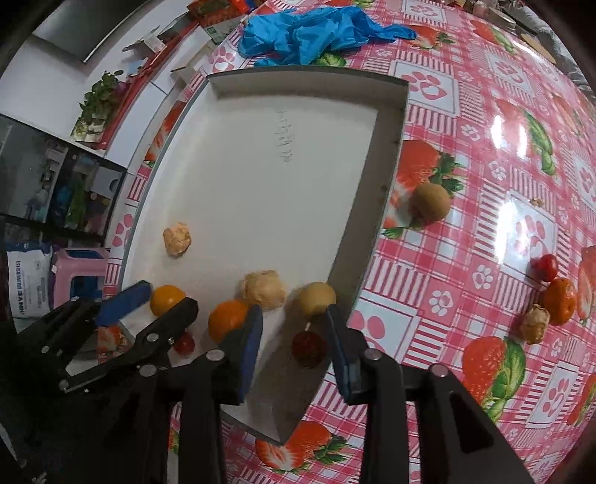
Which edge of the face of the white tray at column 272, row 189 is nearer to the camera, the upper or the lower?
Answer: The lower edge
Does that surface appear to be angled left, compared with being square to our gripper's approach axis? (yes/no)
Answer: Yes
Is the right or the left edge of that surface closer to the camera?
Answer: The right edge
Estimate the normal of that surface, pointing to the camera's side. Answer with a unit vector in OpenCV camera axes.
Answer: [-0.27, -0.16, -0.95]
